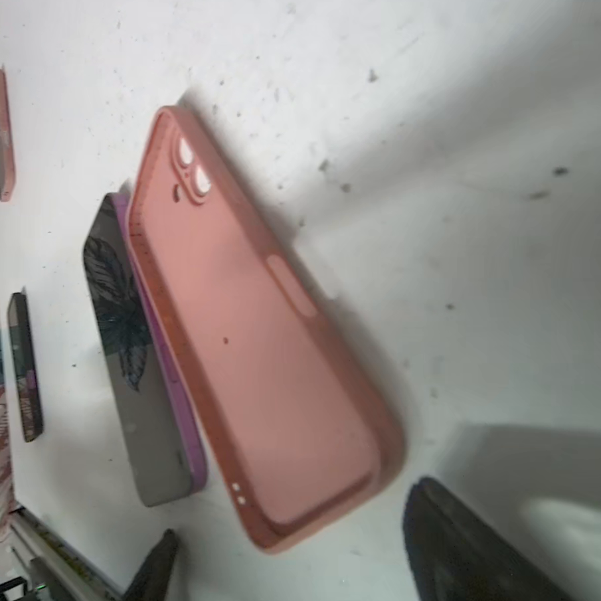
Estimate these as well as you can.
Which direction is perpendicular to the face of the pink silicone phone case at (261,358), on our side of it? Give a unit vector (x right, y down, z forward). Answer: x=-0.72, y=0.13, z=-0.69
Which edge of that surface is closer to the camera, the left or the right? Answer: right
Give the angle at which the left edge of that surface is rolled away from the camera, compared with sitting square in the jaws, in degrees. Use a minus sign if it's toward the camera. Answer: 60
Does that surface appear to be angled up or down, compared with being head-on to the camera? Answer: down
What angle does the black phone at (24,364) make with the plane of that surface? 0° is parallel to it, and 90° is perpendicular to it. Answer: 0°
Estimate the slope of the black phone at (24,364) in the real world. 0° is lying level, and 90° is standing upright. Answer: 1°
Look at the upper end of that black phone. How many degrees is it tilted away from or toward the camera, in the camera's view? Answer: 12° away
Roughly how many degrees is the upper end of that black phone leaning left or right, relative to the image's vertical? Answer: 8° left
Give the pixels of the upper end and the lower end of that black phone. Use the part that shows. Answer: (14,292) and (34,440)
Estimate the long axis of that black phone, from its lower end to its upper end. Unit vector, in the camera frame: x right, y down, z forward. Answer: x=-0.34, y=-0.93, z=0.17
